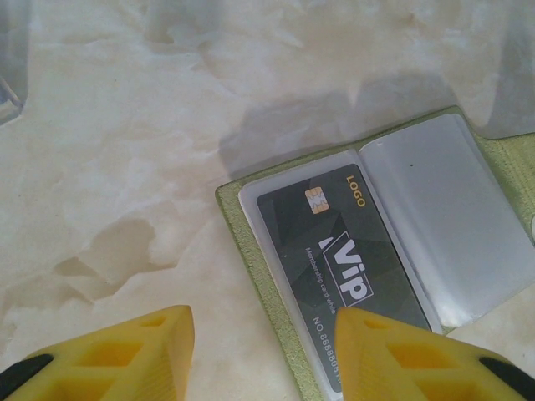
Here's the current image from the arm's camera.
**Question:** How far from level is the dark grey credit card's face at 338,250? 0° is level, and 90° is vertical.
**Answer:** 1 degree

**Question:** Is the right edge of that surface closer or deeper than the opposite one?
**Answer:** deeper

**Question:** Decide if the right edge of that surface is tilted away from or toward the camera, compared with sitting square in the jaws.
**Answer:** away

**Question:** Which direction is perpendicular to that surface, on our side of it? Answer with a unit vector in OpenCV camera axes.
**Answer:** [0.24, -0.23, -0.94]

